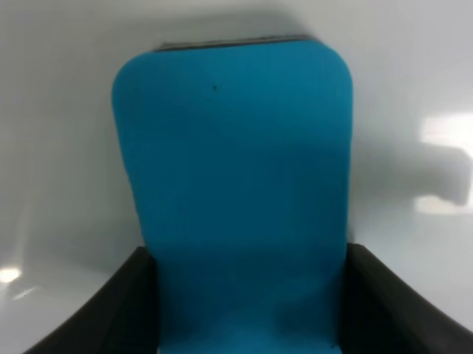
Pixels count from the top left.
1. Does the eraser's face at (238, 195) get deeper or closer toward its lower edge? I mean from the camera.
Deeper.
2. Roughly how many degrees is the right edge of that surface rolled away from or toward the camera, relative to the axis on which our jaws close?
Toward by 3 degrees.
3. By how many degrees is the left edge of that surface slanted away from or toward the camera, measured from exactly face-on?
Away by 1 degree.
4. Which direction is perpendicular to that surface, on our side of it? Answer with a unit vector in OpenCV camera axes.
(-0.02, 0.32, -0.95)
